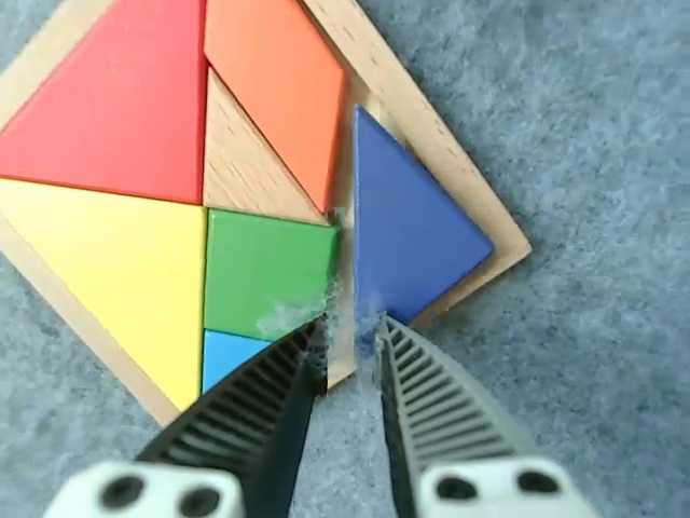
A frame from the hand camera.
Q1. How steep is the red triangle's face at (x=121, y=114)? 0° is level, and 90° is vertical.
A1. 2°

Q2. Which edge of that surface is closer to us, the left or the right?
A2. the right edge

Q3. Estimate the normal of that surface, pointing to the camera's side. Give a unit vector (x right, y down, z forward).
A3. x=-0.13, y=0.23, z=-0.96

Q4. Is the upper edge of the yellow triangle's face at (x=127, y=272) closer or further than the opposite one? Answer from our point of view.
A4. closer

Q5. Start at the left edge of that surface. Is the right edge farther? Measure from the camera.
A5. no

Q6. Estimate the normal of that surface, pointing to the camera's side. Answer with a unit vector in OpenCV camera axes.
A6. x=-0.13, y=0.24, z=-0.96

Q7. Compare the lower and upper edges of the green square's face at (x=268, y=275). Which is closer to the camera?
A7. the upper edge

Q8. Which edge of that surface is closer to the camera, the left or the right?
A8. the right edge

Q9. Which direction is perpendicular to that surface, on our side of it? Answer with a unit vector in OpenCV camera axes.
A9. x=-0.11, y=0.23, z=-0.97

